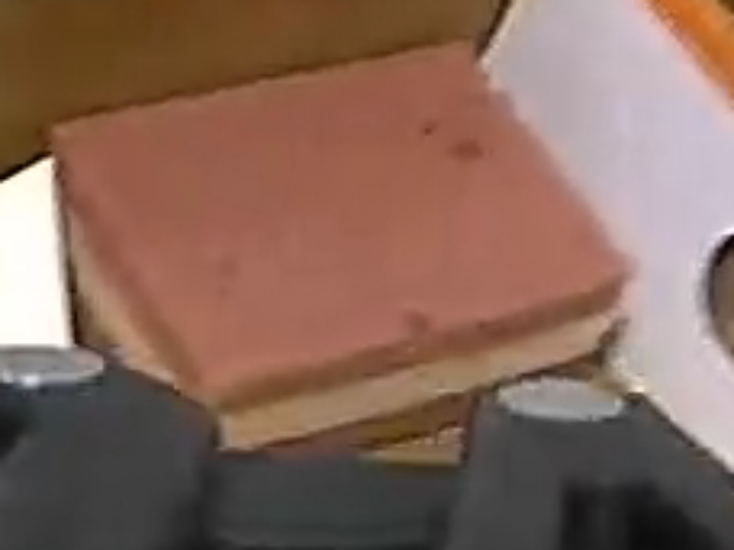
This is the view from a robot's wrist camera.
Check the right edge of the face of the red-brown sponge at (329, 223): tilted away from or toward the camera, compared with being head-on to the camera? Away
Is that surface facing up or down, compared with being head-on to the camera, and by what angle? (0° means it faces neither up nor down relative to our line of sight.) 46° up
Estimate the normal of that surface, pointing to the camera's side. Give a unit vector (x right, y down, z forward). x=0.31, y=-0.67, z=-0.68
